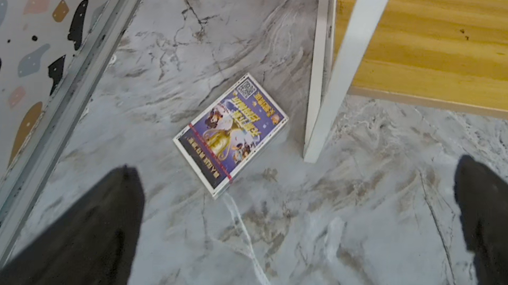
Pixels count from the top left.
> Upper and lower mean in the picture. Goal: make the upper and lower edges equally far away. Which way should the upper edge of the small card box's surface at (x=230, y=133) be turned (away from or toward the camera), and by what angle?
turn it toward the camera by 17°
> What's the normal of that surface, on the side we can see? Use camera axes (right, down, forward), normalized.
(-0.01, -0.27, -0.96)
